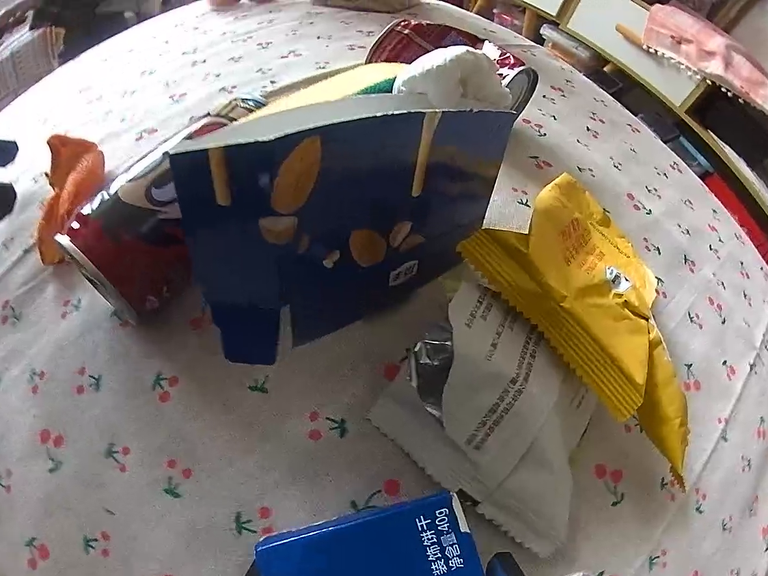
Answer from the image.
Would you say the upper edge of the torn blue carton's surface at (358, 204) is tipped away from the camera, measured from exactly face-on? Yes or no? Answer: no
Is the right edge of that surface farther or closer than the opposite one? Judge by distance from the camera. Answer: farther
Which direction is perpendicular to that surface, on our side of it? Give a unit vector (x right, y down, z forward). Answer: x=0.66, y=0.53, z=-0.53
